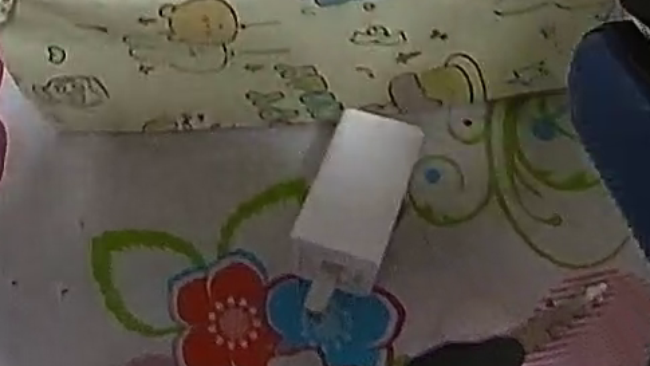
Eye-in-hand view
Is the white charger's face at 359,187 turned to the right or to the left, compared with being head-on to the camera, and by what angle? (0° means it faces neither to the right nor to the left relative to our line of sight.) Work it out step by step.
Normal (right, down, forward): x=0.05, y=-0.38, z=-0.92
Result: 5° to the right
